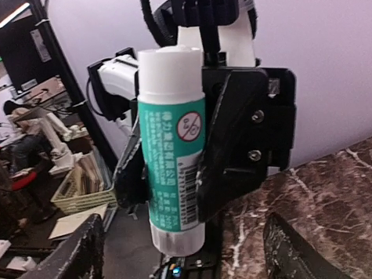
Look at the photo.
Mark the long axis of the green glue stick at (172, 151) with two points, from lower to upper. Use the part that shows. (176, 256) and (169, 46)
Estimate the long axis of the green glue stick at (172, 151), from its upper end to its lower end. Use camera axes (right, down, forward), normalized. (0.02, 0.94, 0.35)
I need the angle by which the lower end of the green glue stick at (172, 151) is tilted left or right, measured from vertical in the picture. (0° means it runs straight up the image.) Right by 2°
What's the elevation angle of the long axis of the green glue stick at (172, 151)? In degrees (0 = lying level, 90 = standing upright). 68°
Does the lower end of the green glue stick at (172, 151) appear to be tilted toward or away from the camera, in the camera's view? Away
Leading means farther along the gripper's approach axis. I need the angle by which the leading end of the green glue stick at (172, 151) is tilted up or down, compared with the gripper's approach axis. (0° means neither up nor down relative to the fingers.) Up by 75°
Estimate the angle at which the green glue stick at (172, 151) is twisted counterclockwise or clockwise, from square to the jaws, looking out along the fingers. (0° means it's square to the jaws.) Counterclockwise by 1°
